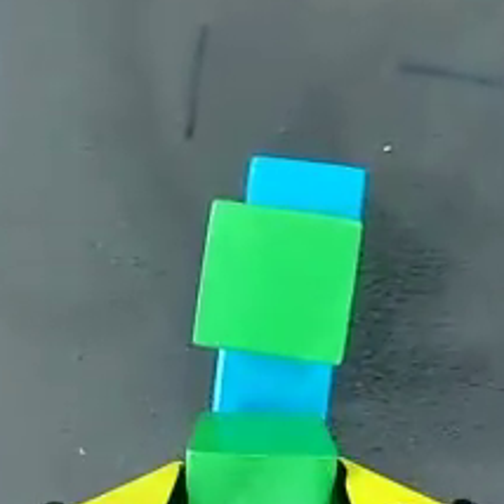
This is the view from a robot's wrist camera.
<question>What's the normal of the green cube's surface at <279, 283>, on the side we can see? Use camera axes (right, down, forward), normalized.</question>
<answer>(-0.09, -0.03, -1.00)</answer>
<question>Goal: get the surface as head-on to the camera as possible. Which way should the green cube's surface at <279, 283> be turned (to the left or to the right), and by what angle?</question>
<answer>Turn it right by 2 degrees.</answer>
